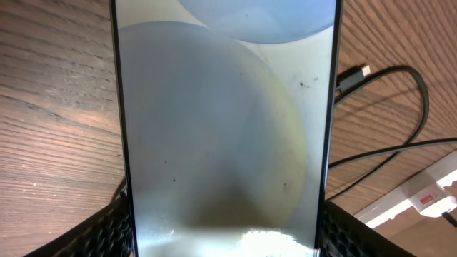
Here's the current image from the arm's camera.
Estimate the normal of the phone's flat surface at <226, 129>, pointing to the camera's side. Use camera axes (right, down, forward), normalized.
x=-0.01, y=0.21, z=-0.98
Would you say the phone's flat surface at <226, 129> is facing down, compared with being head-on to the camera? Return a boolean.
true
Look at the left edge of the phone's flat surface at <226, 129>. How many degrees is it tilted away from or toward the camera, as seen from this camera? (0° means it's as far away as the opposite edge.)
away by 1 degree
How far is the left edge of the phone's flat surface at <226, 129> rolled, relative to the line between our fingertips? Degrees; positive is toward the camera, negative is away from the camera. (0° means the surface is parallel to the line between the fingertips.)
0
